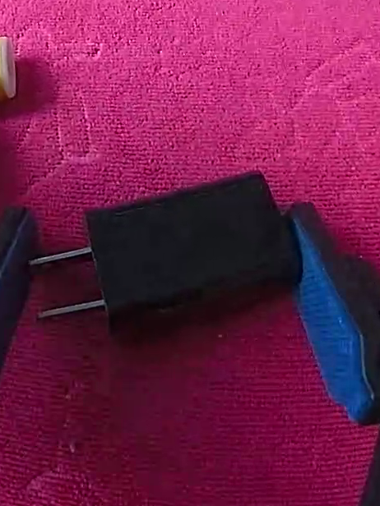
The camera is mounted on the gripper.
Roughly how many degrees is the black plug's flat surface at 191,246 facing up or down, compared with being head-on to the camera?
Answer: up by 20°
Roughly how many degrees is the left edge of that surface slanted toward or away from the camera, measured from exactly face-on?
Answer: toward the camera by 2°
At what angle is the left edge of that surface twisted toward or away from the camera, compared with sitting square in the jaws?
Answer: away from the camera by 1°
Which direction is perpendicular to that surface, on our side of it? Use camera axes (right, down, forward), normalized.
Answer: x=0.04, y=-0.32, z=-0.95
